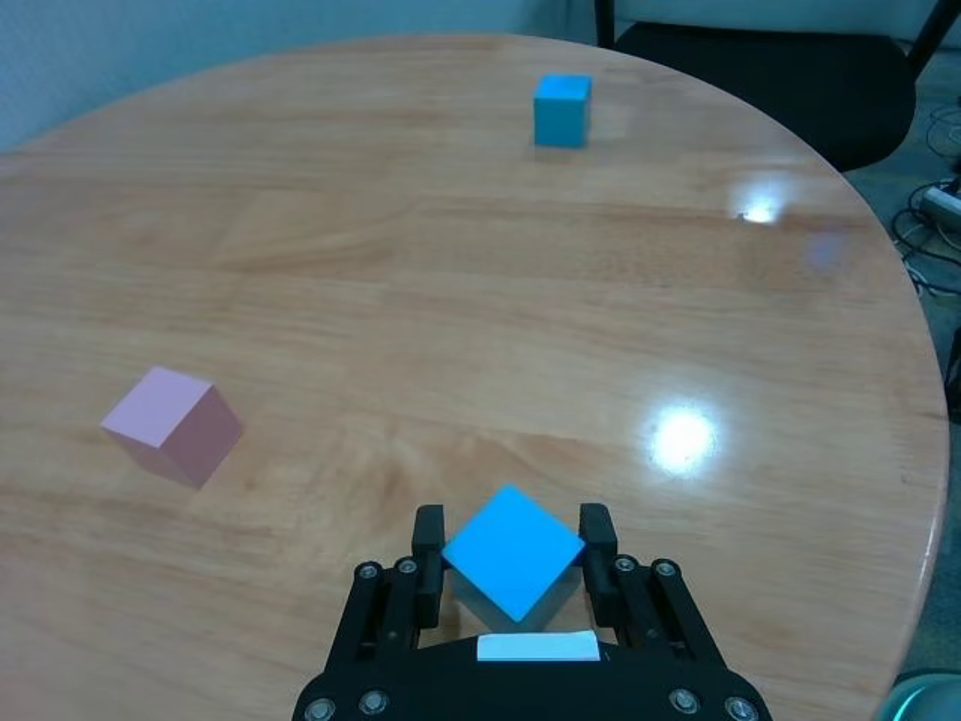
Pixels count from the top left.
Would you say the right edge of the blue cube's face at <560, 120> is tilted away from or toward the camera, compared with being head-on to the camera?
toward
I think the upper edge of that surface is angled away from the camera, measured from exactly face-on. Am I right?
no
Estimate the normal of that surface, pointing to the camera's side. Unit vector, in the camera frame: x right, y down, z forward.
x=-0.28, y=0.76, z=-0.59
